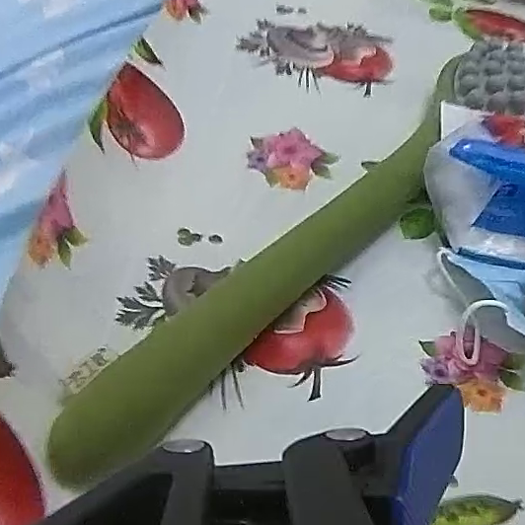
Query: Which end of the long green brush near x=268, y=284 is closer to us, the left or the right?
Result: left
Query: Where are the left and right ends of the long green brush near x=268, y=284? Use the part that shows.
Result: x=59, y=483 and x=494, y=96
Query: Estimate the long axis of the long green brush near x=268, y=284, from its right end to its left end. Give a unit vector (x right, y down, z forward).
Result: [-0.64, 0.52, -0.56]
